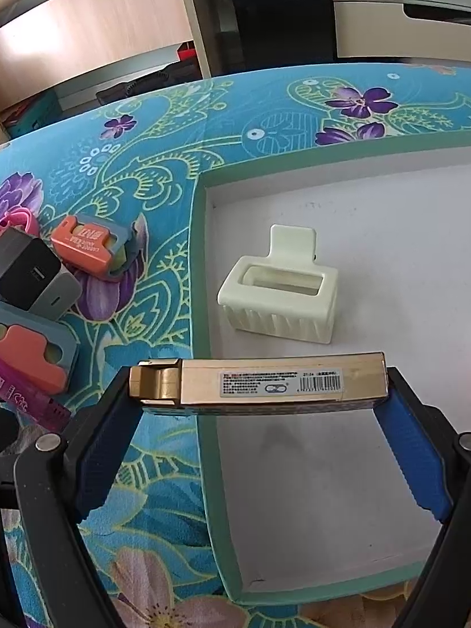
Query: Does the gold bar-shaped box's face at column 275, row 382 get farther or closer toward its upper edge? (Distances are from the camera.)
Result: Farther
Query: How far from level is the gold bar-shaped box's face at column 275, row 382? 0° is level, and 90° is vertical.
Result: 10 degrees
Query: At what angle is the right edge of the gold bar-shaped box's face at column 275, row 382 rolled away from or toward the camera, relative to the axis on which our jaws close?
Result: Toward by 1 degree
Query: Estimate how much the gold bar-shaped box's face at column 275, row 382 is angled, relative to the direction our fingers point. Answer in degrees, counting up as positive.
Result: 42
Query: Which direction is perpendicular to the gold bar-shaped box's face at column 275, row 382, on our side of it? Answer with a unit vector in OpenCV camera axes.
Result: (-0.07, -0.37, -0.92)
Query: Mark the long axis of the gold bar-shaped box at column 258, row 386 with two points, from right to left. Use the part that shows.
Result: column 387, row 379 and column 129, row 382
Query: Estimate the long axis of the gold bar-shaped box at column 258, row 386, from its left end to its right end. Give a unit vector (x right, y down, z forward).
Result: (1.00, -0.01, -0.08)
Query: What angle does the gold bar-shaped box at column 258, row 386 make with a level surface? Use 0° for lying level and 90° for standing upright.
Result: 8 degrees
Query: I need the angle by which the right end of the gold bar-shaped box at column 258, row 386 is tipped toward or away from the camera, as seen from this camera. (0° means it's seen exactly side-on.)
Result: Toward by 1 degree
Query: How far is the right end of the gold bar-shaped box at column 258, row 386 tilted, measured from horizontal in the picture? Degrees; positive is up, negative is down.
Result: 1
